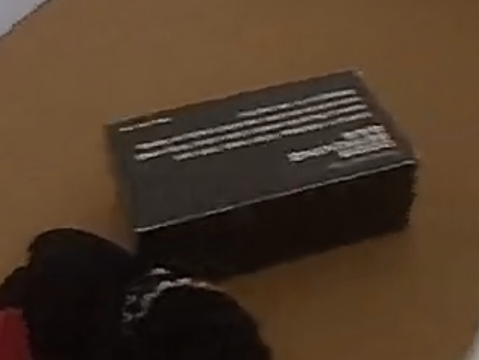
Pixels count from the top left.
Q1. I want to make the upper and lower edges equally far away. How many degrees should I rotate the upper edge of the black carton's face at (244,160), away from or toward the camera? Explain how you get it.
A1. Normal (right, down, forward): (-0.07, -0.73, -0.68)
Result: turn it toward the camera by 48°

